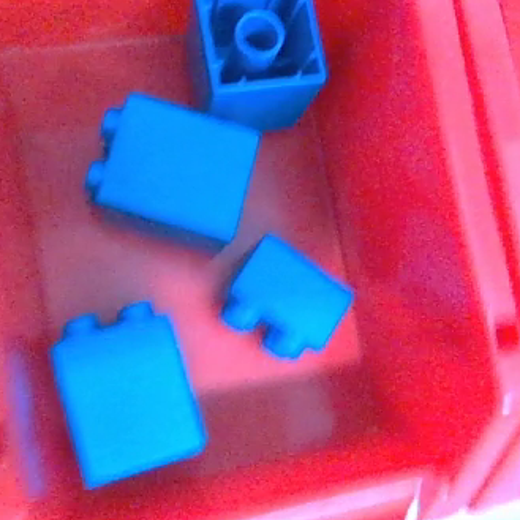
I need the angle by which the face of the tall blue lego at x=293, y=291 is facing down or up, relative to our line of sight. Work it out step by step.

Normal (right, down, forward): [0.15, -0.15, -0.98]
Result: 6 deg up.

